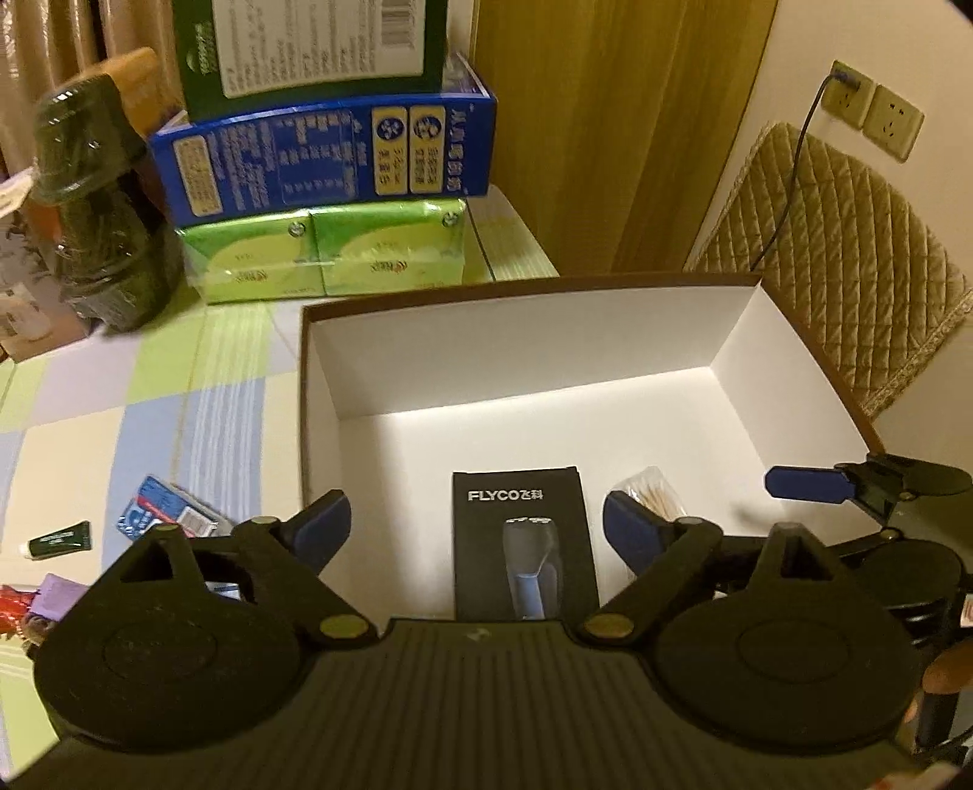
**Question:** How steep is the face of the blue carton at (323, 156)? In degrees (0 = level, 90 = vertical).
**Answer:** 89°

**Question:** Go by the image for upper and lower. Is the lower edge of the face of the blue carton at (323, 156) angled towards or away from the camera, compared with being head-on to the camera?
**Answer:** Away

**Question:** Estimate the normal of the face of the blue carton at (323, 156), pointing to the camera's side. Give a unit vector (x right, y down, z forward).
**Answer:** x=0.17, y=0.79, z=-0.59

